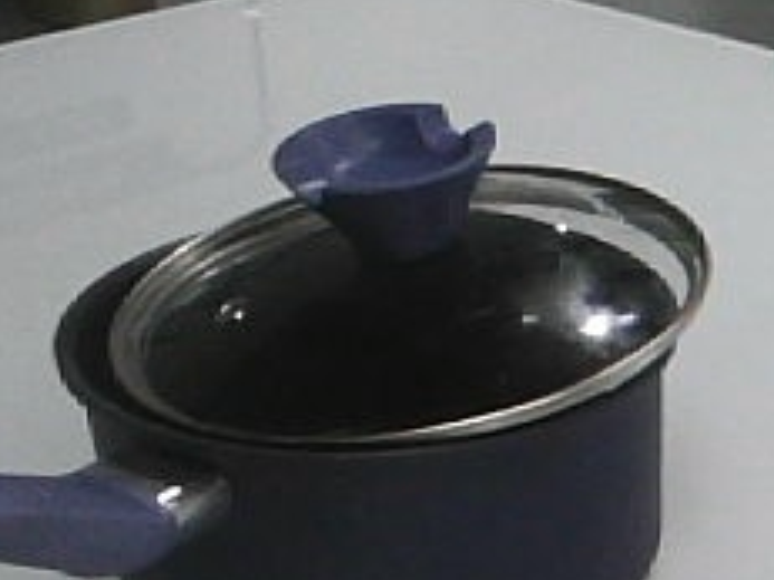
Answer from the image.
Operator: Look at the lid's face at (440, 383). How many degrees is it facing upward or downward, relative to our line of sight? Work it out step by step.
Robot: Normal (right, down, forward): [-0.14, -0.87, -0.47]
Result: up by 58°
